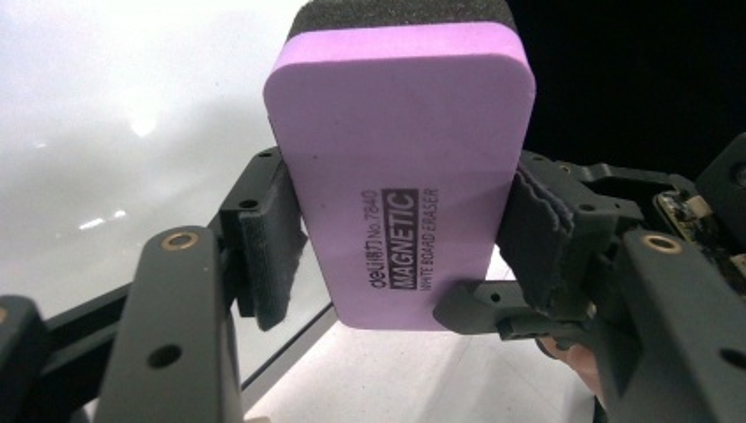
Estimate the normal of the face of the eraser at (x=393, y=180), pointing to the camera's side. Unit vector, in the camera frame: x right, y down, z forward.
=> x=-0.09, y=0.63, z=-0.77
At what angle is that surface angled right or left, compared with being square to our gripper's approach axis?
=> left by 5°
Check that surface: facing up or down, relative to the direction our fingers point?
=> down
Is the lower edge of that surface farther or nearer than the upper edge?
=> farther
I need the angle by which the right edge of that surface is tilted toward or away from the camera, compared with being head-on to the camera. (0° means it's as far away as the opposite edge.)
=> toward the camera by 3°
